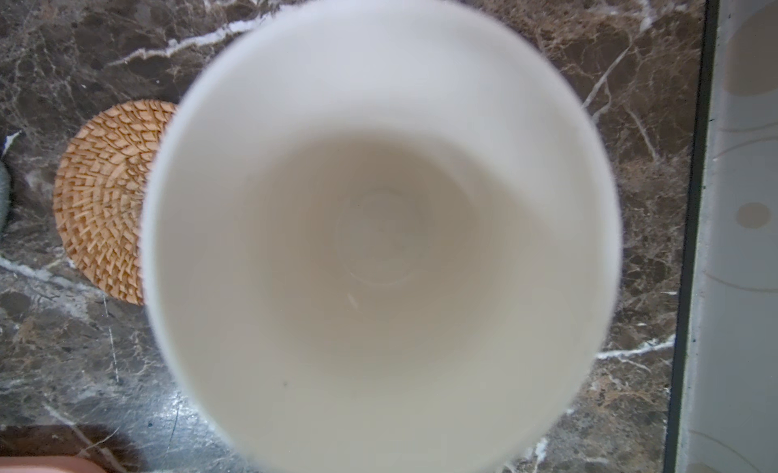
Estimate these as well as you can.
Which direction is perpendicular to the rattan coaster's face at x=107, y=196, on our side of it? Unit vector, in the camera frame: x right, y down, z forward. [0.08, 0.06, -1.00]
